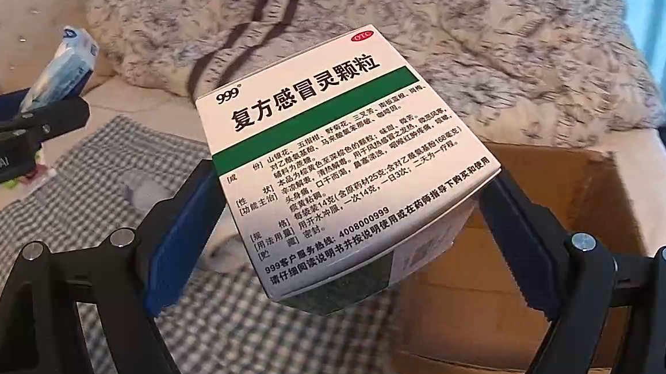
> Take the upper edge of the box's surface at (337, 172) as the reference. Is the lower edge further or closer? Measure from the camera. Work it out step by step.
Normal (right, down, forward): x=-0.10, y=-0.37, z=-0.93
Result: Closer
